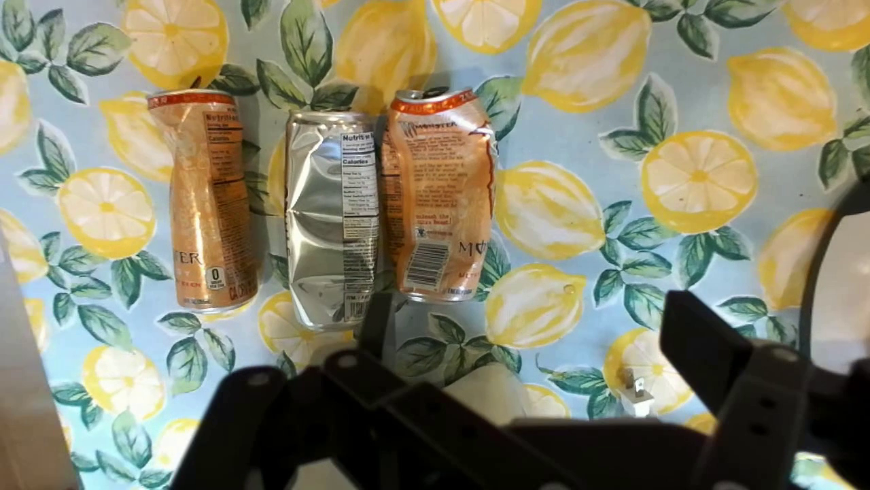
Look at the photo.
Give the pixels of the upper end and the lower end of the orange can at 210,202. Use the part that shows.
203,89 and 216,311
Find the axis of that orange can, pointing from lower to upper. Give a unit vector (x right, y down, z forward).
[0.06, -0.96, -0.26]
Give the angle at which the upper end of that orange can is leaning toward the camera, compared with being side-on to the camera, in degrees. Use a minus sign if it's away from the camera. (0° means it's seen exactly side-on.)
11
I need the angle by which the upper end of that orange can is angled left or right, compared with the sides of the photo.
Left by 4°
